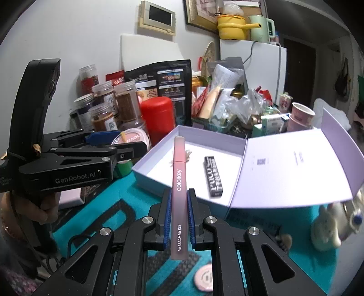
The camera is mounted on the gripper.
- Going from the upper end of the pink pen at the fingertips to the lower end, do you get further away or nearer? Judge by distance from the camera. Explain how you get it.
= Ends: lower (180, 259); upper (178, 136)
Axis, upper to lower (right, down, forward): [0.02, 0.79, -0.61]
Result: nearer
